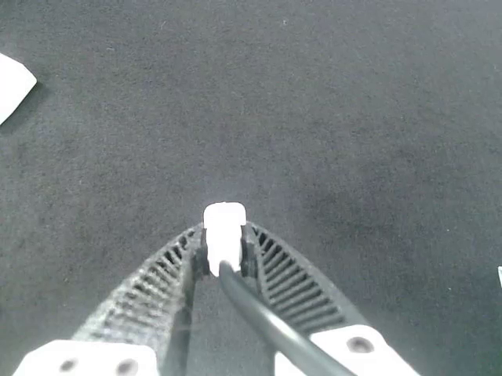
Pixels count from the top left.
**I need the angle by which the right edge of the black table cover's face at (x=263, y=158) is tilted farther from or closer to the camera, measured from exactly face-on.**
farther from the camera by 5°

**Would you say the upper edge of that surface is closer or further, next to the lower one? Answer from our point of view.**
further

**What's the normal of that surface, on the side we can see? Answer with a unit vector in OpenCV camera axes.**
[0.04, -0.33, -0.94]

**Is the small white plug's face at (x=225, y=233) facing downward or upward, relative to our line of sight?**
upward

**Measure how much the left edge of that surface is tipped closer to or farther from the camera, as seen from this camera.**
closer to the camera by 1°

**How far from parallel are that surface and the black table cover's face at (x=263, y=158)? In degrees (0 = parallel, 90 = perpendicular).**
20°

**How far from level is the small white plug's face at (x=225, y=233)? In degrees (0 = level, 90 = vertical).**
20°

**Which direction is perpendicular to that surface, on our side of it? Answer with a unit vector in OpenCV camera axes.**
[0.07, -0.63, -0.77]

